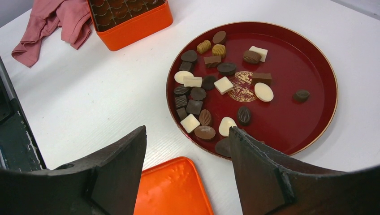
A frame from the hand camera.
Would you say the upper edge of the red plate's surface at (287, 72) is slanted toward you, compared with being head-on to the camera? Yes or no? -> No.
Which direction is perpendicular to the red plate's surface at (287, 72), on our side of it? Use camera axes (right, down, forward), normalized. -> (-0.16, -0.43, -0.89)
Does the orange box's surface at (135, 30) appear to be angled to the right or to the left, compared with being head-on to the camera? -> Right.
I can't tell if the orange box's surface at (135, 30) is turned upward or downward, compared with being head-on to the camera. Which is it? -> Down.
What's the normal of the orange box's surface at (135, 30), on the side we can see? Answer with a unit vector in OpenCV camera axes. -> (0.41, 0.79, -0.45)
